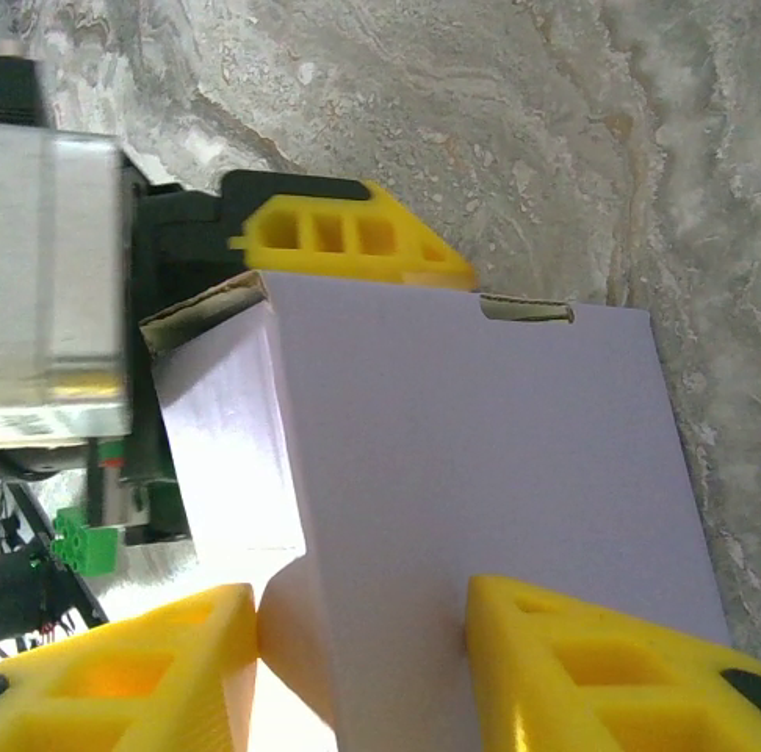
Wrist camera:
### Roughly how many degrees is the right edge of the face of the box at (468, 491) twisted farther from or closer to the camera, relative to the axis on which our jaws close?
42 degrees farther from the camera

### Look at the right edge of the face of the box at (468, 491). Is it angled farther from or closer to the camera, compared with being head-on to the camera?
farther from the camera

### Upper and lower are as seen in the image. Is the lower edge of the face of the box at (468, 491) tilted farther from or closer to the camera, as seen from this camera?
closer to the camera

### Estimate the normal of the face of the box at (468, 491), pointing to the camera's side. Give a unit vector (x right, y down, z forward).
(0.68, -0.24, -0.69)

